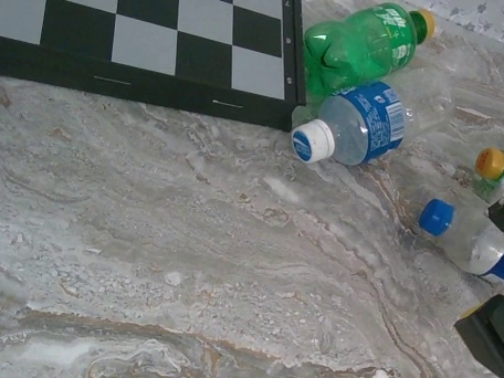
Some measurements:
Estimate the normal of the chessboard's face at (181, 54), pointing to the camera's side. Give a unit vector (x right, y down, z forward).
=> (0.22, -0.42, -0.88)
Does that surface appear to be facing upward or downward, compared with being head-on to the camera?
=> upward
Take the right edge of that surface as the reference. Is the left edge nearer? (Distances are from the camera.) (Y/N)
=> Y
